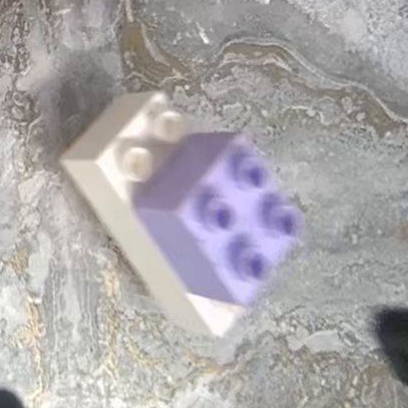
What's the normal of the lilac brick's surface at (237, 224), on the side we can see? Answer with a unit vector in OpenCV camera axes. (0.65, 0.08, -0.75)
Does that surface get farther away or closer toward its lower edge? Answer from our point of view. Farther away
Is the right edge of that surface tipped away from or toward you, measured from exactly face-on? Away
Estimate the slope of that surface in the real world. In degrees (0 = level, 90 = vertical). 3°
